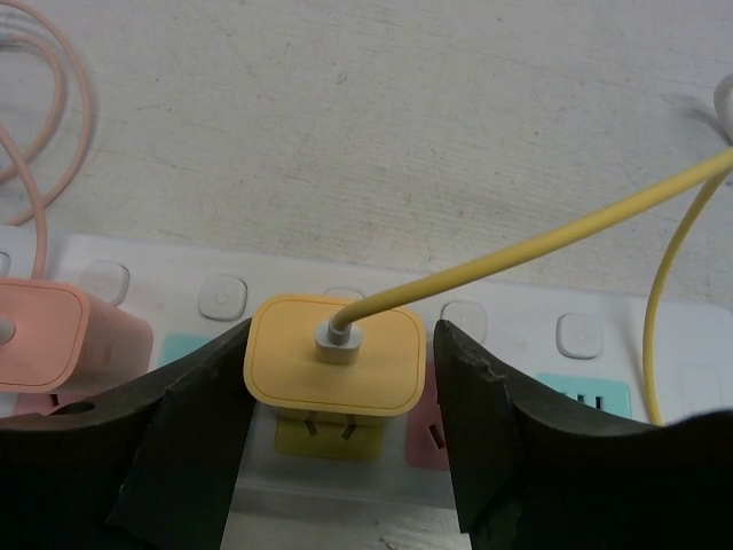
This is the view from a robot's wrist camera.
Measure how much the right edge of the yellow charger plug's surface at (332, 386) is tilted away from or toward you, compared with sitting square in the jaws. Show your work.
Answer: Normal (right, down, forward): x=0.04, y=-0.35, z=-0.94
Line between the fingertips: x=1.00, y=0.01, z=0.00
Result: 2° away from me
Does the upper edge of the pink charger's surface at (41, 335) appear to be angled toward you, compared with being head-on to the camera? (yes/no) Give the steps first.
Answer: Normal (right, down, forward): x=0.08, y=-0.32, z=-0.94
Result: No
